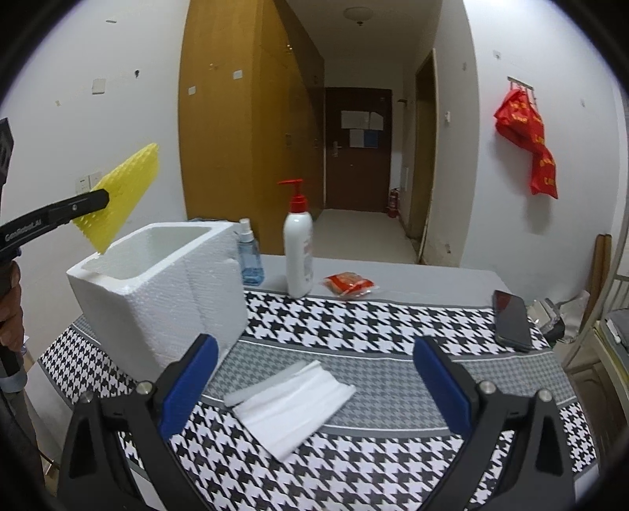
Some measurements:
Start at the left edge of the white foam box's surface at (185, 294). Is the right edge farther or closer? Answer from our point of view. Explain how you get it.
Normal (right, down, forward): x=0.97, y=0.07, z=-0.21
Result: farther

